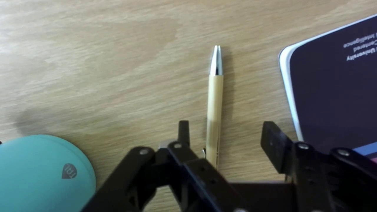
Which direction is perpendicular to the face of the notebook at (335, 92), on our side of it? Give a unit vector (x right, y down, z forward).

(0.00, 0.26, -0.96)

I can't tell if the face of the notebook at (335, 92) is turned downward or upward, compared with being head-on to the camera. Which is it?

Downward.

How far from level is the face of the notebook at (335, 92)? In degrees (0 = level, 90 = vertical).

2 degrees.

